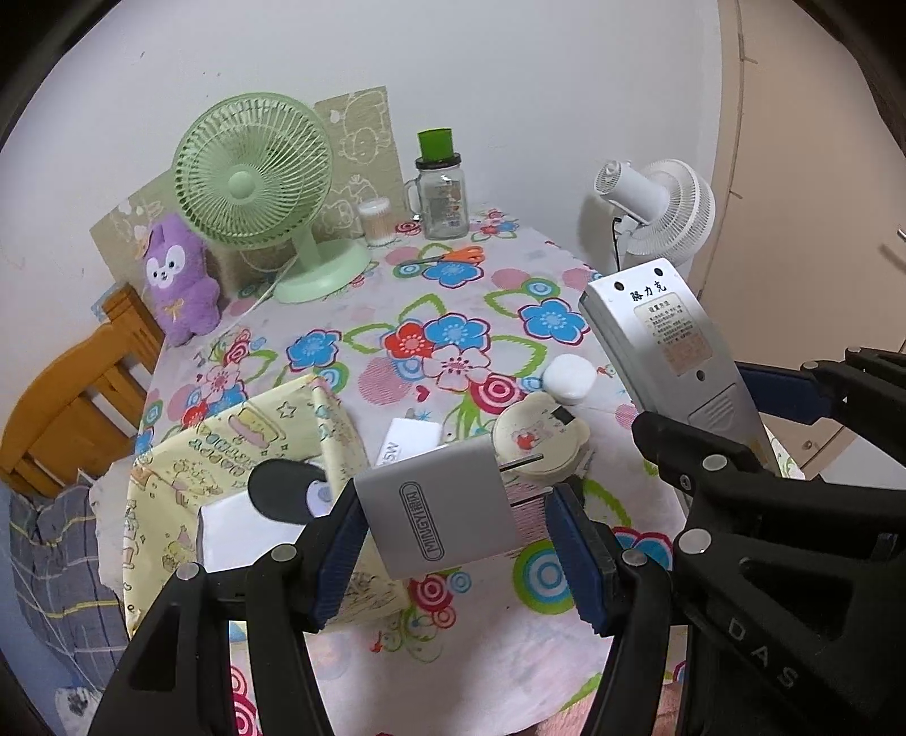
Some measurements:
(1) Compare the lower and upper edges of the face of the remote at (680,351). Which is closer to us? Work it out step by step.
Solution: Normal (right, down, forward): [-0.09, -0.34, -0.94]
Result: lower
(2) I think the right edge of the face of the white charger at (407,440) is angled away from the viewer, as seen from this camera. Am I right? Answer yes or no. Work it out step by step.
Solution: Normal (right, down, forward): [-0.08, -0.69, -0.72]
Result: no
